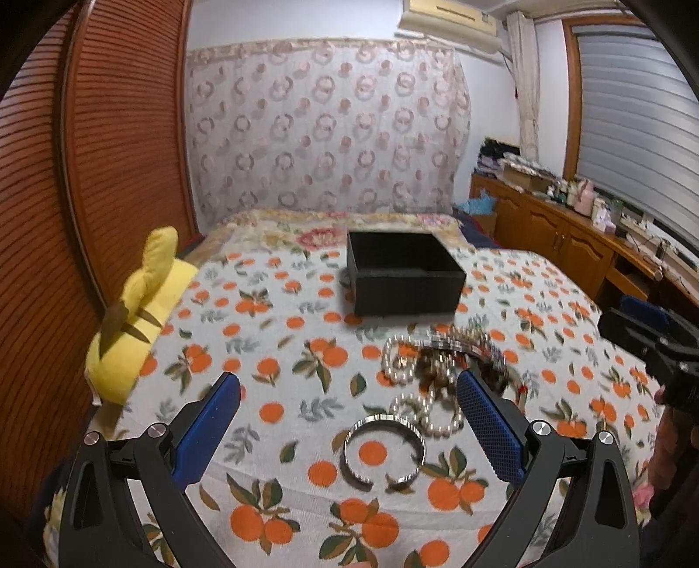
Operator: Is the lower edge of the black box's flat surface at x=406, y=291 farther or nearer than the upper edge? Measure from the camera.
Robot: Farther.
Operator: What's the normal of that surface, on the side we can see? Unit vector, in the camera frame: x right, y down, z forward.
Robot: [0.07, 0.55, -0.83]
